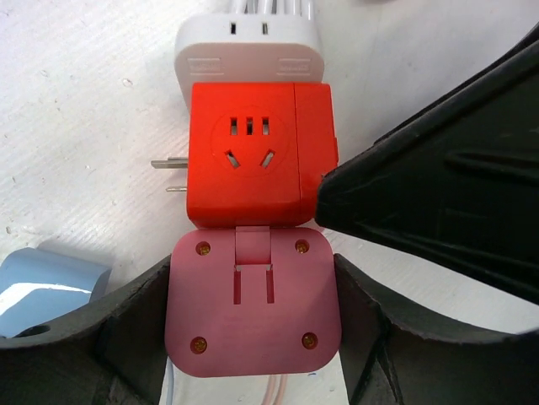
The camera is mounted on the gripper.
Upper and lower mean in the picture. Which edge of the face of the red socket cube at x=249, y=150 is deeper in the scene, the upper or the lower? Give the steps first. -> Normal (right, down, forward): (0.04, -0.28, -0.96)
Result: upper
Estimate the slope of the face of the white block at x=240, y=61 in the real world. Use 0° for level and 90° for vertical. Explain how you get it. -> Normal (right, down, forward): (0.04, 0.94, -0.33)
Up: (0.18, 0.03, -0.98)
Result: 69°
